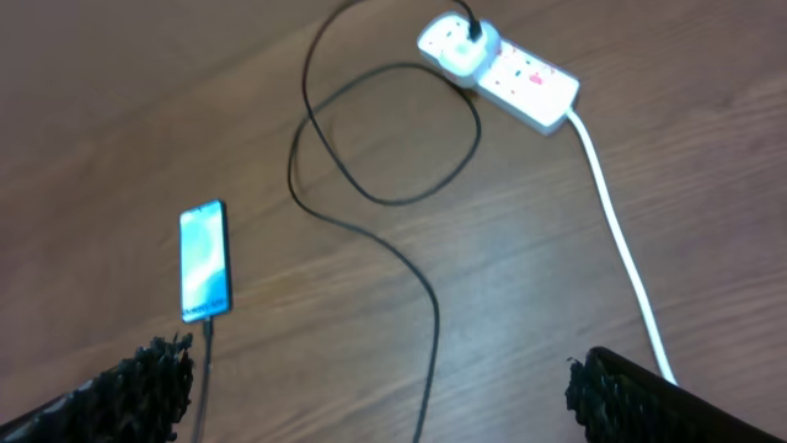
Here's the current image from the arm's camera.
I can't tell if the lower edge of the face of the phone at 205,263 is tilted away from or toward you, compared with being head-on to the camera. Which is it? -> toward
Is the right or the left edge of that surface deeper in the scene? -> left
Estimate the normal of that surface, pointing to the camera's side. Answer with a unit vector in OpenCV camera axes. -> (-0.31, -0.28, -0.91)
